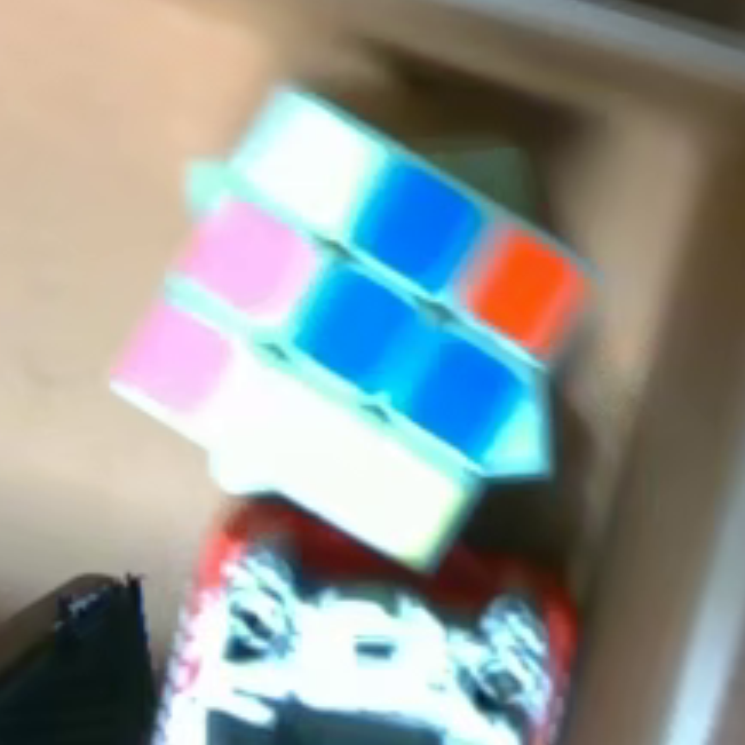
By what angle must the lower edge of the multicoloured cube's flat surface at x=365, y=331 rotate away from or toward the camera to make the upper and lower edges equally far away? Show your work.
Normal (right, down, forward): [-0.11, 0.15, -0.98]
Result: turn it 6° toward the camera

